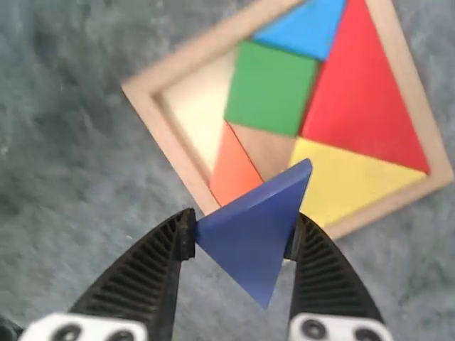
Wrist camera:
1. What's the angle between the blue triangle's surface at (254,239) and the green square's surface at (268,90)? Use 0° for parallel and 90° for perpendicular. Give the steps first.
Normal (right, down, forward): [0.04, 0.55, -0.83]
Other normal: [-0.03, 0.28, -0.96]
Result: 18°
